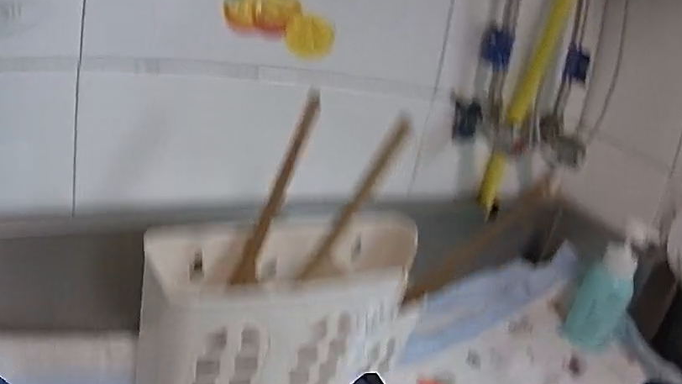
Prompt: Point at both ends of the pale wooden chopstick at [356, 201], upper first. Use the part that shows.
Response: [410, 118] and [300, 282]

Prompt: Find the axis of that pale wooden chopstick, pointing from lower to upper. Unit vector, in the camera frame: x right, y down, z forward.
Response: [0.54, -0.81, -0.23]

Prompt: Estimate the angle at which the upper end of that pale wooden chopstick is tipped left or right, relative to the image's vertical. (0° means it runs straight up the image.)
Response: 34 deg right

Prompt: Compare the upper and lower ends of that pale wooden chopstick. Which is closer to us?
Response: Upper

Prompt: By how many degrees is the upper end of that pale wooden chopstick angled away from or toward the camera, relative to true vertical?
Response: 7 deg away

